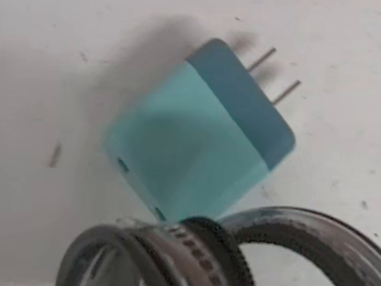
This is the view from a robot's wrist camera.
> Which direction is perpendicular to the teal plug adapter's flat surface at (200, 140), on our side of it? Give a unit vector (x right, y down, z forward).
[0.16, -0.17, -0.97]
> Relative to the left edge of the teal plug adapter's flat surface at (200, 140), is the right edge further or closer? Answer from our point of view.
further
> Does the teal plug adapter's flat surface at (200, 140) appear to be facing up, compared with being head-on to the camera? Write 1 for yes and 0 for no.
1
